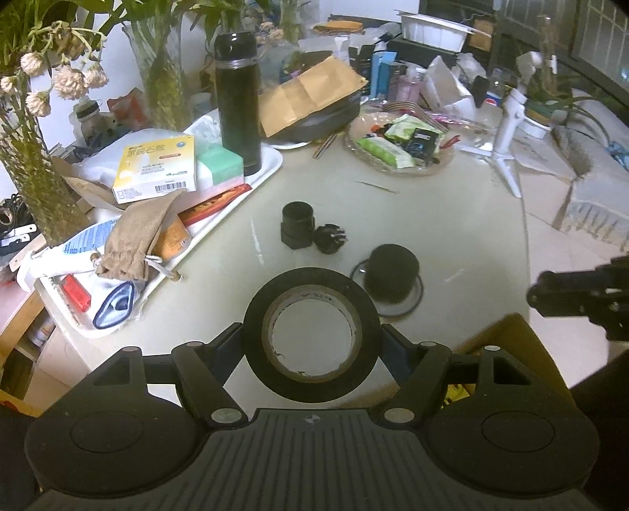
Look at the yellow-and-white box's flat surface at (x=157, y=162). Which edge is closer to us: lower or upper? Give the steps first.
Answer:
Normal (right, down, forward): [0.18, -0.58, -0.80]
Result: Lower
